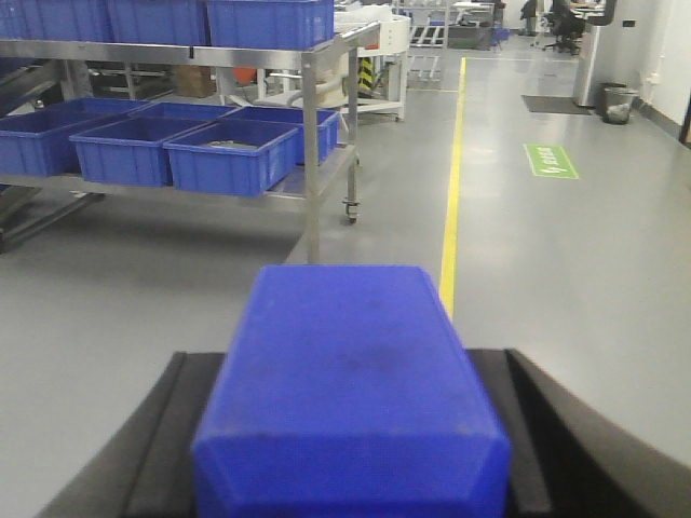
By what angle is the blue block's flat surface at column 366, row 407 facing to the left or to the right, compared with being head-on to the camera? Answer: Left by 1°
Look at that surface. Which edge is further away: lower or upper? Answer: Upper
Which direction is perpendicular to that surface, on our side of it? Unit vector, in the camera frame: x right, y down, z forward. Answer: (-0.03, -0.90, -0.43)
